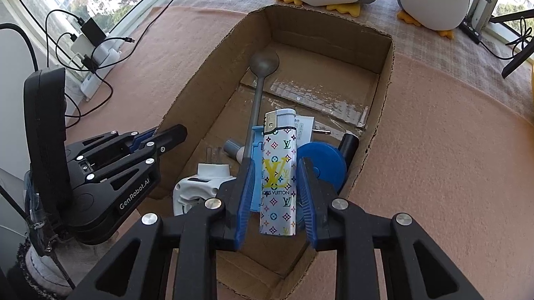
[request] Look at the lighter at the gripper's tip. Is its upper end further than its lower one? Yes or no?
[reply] Yes
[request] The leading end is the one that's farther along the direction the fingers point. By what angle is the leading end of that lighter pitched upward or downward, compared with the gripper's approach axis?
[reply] Up by 50°
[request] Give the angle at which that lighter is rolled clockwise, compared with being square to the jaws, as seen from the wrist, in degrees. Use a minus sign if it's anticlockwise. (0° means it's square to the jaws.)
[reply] 1
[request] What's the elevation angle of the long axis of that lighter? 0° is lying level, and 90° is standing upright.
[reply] 4°
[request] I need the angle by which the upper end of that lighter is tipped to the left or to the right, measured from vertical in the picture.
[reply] Right by 1°
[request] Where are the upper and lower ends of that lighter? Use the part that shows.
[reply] (280, 108) and (278, 235)
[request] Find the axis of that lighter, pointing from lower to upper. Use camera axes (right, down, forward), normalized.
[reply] [0.03, -0.97, 0.24]
